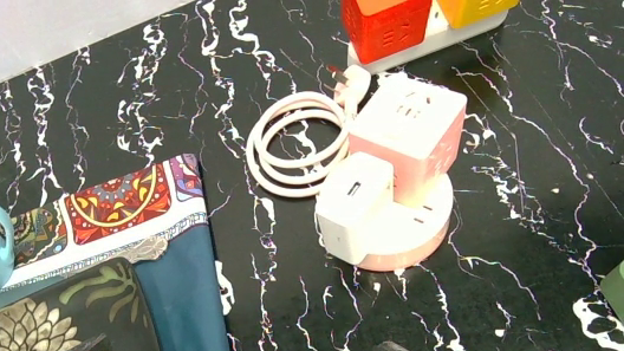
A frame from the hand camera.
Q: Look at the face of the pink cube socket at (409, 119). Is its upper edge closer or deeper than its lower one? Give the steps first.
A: Normal (right, down, forward): [-0.14, -0.60, -0.78]
Result: deeper
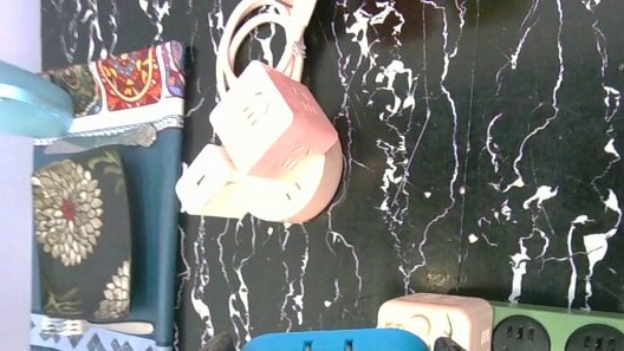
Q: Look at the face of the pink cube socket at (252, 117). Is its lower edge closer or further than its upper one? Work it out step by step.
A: Normal (right, down, forward): [-0.56, -0.16, -0.81]
Result: closer
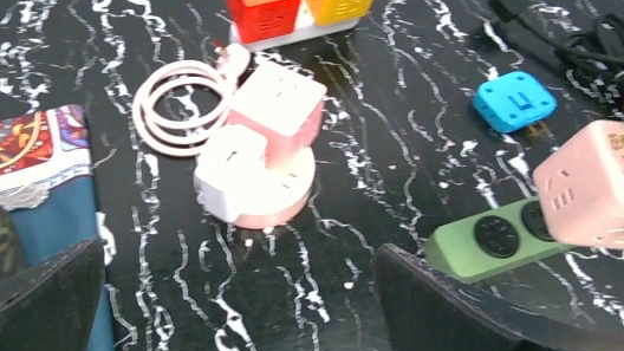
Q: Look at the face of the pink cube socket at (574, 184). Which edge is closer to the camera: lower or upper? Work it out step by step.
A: Normal (right, down, forward): [-0.97, -0.10, -0.20]
Result: the lower edge
